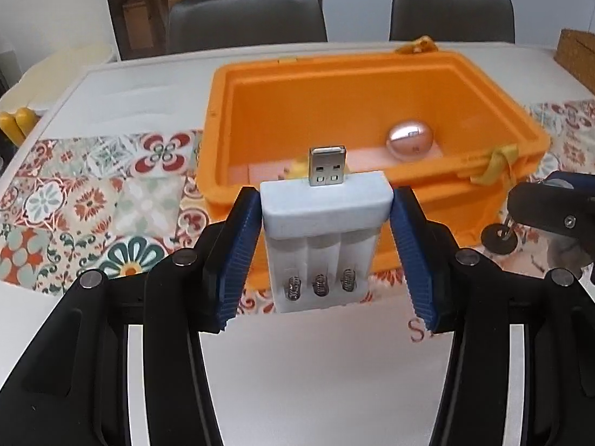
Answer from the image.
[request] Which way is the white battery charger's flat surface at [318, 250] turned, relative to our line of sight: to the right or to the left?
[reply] to the right
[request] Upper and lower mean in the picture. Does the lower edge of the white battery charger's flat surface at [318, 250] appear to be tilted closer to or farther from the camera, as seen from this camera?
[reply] farther from the camera
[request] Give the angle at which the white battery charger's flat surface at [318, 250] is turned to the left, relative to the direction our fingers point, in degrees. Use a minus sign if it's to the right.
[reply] -10
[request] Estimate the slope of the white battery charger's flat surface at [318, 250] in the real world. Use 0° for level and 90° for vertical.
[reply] 83°
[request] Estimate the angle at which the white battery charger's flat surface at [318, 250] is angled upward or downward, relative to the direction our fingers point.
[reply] downward by 13°
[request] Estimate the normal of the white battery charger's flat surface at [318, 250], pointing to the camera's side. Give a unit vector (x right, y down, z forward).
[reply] x=0.11, y=0.73, z=-0.67
